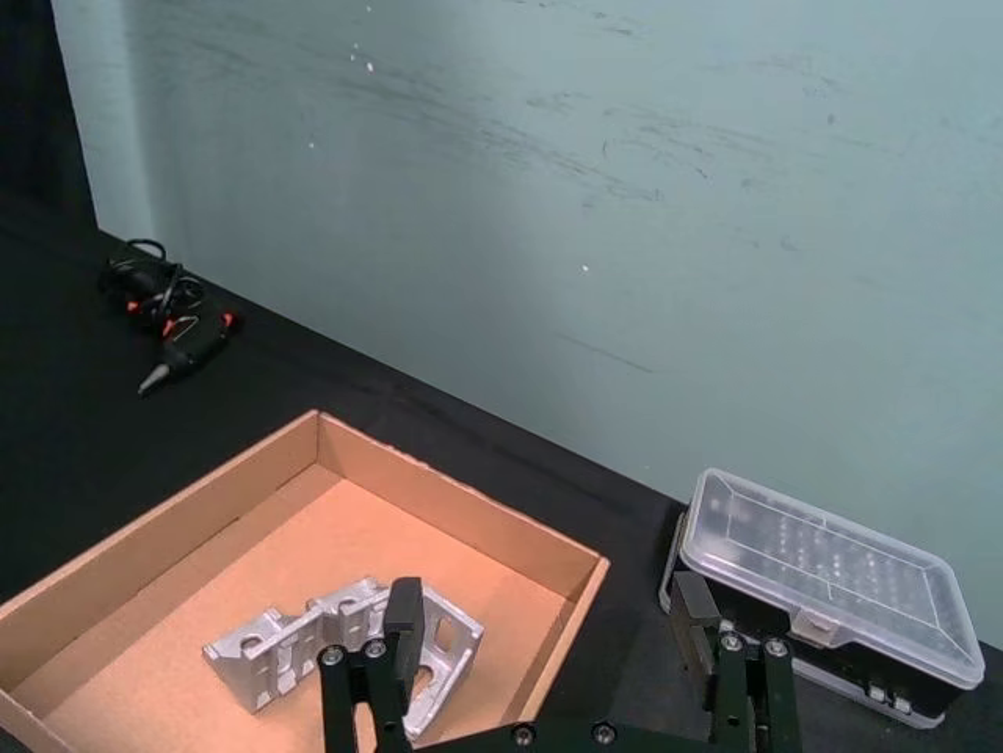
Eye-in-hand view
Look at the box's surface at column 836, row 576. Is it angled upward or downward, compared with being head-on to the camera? up
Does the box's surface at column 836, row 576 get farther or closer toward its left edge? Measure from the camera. closer
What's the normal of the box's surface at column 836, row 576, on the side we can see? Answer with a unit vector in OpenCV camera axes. (0.19, -0.82, -0.54)
